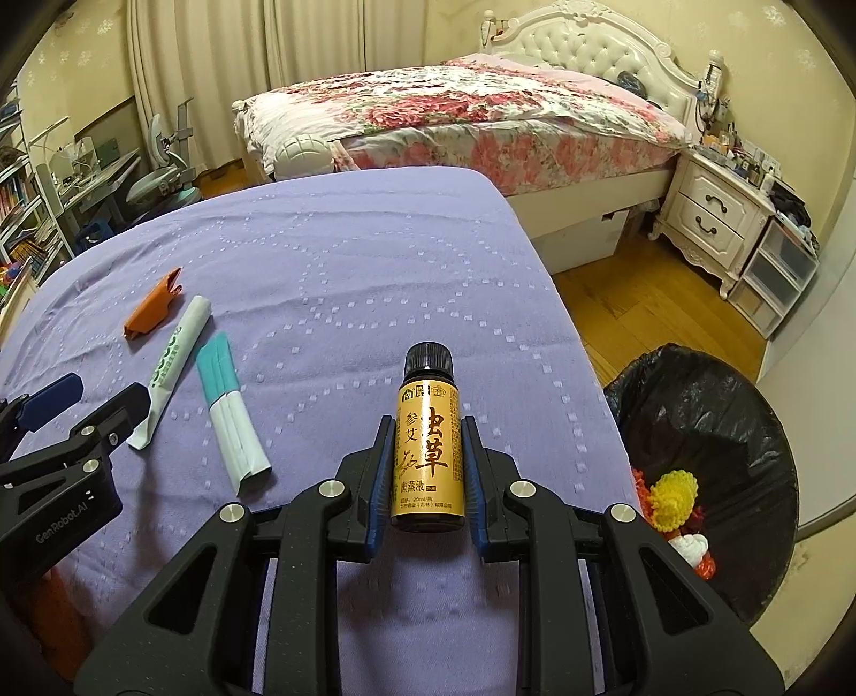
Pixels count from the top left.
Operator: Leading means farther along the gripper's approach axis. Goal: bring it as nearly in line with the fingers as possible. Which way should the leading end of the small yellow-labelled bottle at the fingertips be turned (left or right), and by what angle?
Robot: 0°
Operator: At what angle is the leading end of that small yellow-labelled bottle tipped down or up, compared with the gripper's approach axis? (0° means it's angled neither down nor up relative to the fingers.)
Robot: up by 32°
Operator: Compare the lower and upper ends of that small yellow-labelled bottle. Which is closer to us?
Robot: lower
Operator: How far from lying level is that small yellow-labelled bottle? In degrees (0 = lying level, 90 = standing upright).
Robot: 5°
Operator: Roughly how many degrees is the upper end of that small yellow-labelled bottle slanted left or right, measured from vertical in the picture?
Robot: 0°
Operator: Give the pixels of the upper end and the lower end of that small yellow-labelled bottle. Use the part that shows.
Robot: (428,342) and (428,532)
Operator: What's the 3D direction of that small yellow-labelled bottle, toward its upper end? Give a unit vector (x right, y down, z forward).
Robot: x=0.00, y=-0.73, z=0.68
